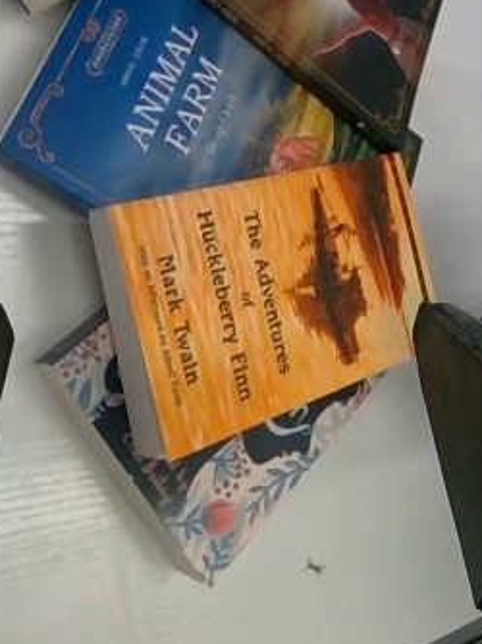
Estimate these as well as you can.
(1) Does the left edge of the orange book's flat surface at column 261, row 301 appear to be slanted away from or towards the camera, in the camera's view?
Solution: towards
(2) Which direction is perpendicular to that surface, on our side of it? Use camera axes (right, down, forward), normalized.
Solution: [0.58, -0.01, -0.81]
